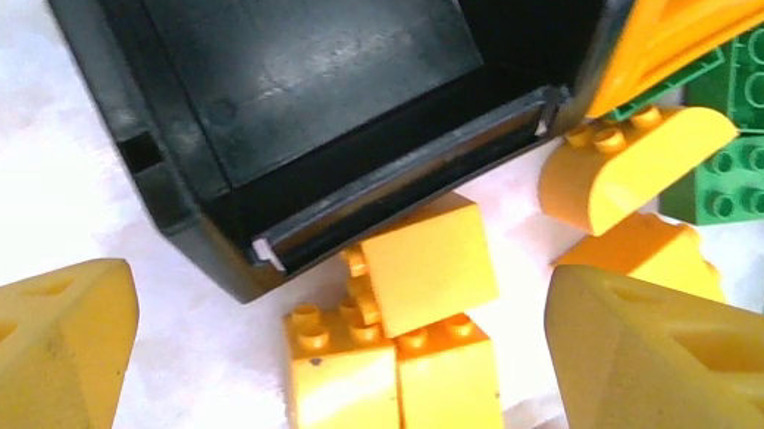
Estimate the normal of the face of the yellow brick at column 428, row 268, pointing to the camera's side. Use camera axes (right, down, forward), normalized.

x=0.26, y=0.23, z=-0.94

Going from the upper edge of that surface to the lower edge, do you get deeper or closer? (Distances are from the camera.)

deeper

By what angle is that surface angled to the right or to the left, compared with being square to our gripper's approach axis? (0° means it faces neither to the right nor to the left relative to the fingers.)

12 degrees to the right

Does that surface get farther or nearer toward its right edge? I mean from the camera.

farther

